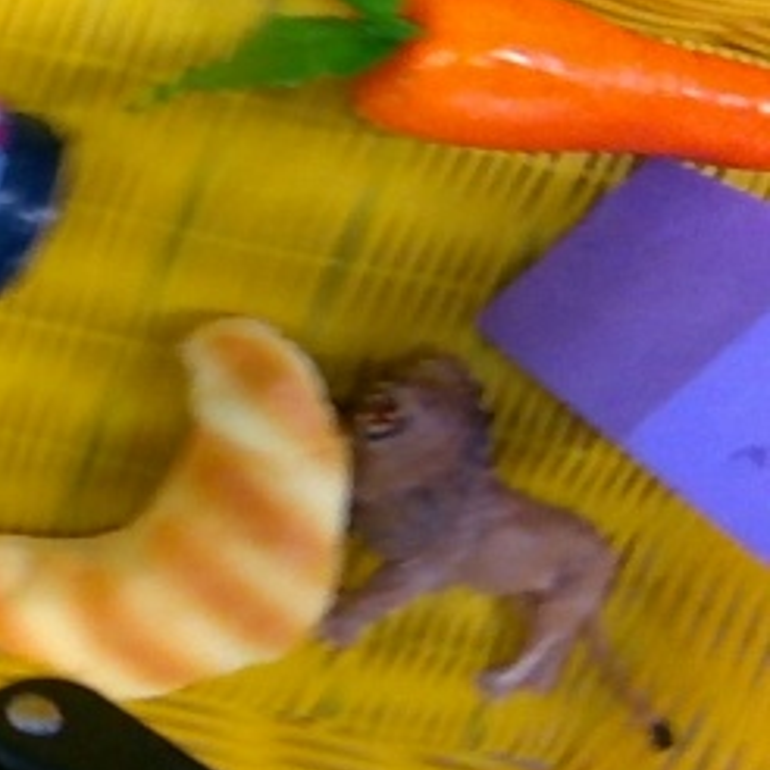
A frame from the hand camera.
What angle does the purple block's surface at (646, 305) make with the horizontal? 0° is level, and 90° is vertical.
83 degrees
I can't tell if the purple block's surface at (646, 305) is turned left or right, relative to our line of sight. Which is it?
left
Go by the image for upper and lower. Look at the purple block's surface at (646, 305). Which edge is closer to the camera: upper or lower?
lower
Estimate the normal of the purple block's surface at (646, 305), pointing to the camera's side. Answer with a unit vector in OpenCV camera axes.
[-0.56, -0.51, -0.66]
